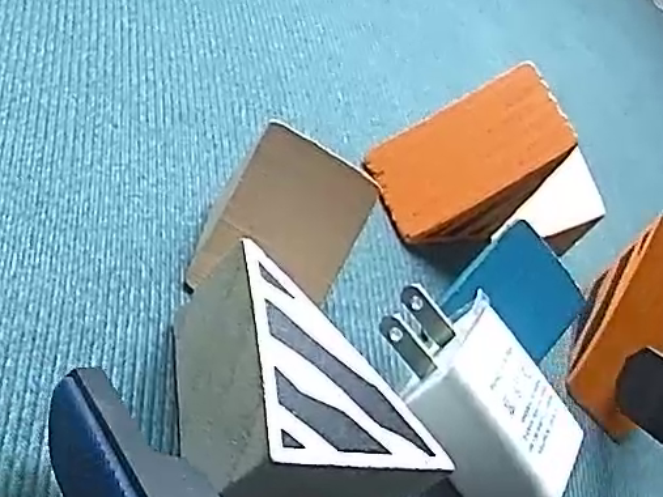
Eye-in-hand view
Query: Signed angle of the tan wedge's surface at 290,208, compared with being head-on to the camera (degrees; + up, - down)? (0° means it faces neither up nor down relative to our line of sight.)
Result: -3
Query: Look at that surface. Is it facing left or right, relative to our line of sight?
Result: Right
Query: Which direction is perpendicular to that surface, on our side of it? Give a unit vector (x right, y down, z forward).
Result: (0.29, 0.11, -0.95)
